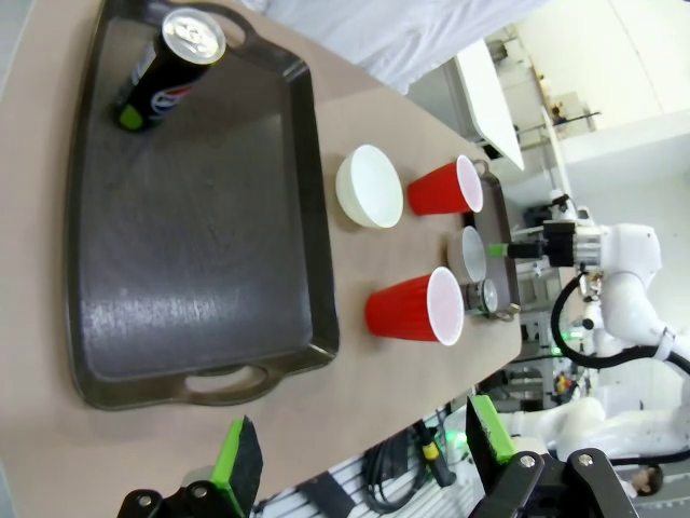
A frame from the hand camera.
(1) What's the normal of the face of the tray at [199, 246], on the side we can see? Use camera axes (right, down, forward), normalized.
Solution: [0.76, -0.17, -0.62]
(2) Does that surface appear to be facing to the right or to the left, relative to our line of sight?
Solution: right
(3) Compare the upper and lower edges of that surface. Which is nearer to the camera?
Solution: lower
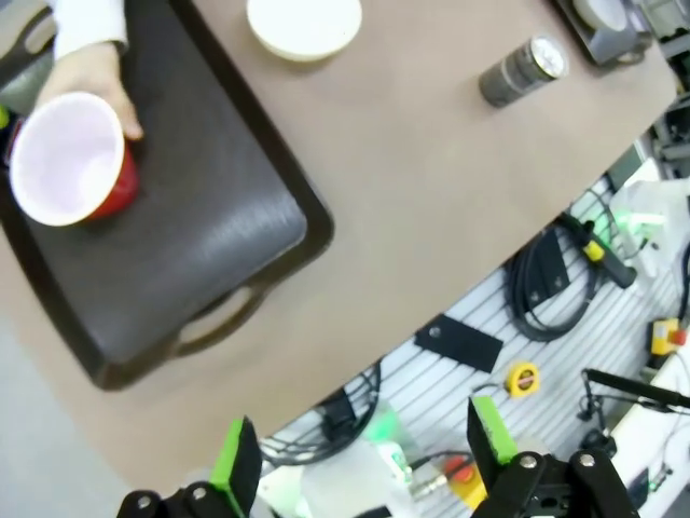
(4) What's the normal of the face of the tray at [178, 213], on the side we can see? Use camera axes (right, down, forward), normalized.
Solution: [0.26, 0.02, -0.97]
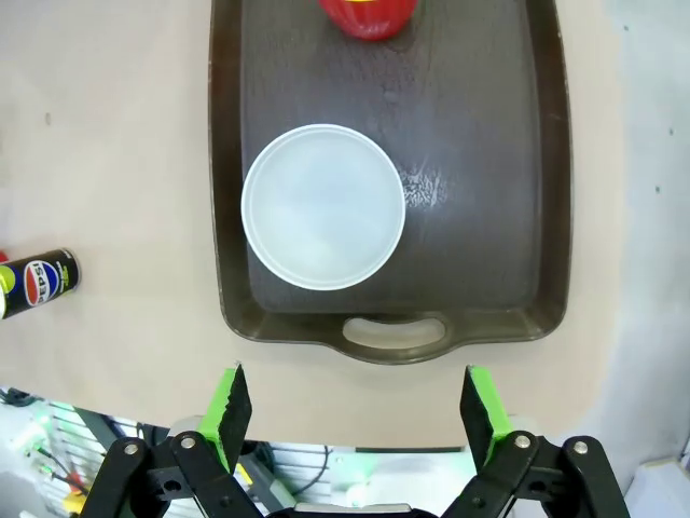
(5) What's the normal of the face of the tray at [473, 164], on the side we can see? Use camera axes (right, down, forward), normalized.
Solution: [-0.09, 0.18, -0.98]
